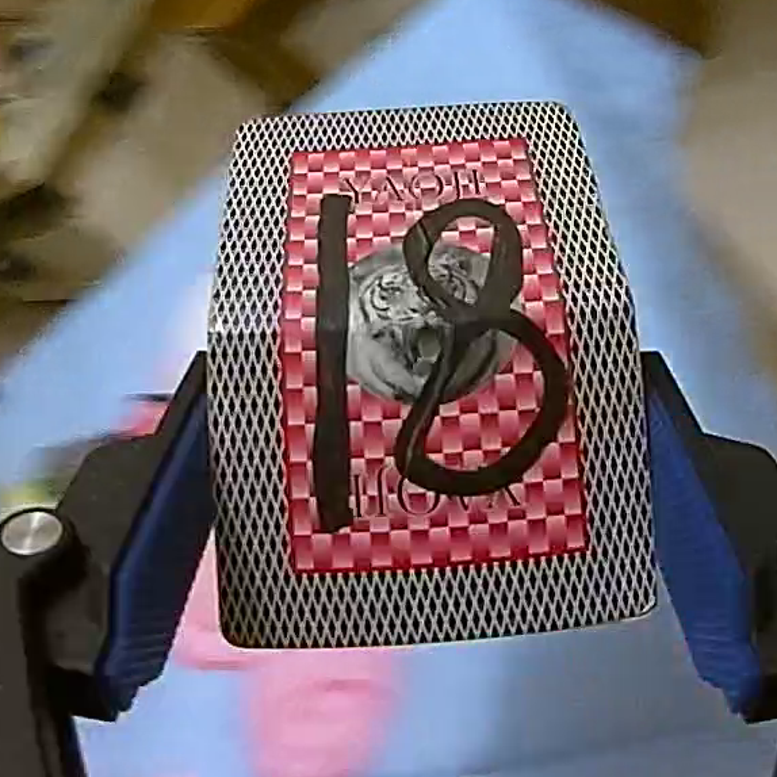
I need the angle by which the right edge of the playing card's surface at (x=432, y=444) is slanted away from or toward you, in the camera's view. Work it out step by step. Normal (right, down, forward): (-0.07, -0.20, -0.98)
Result: Toward by 1°.
